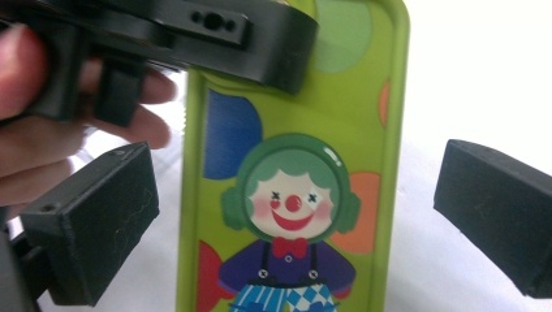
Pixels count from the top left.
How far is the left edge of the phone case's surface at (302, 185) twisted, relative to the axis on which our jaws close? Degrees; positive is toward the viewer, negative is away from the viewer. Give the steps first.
Normal (right, down, forward): (0.09, 0.05, -0.99)
Line between the fingertips: (1.00, 0.01, 0.01)
Result: 5
